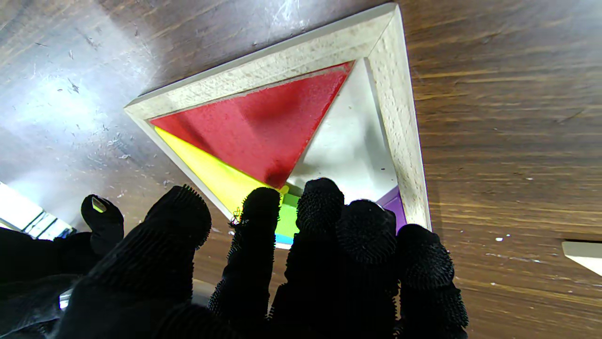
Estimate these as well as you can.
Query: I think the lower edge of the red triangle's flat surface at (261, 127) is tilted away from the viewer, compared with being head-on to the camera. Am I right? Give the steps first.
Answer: Normal (right, down, forward): x=-0.32, y=0.72, z=-0.62
Result: Yes
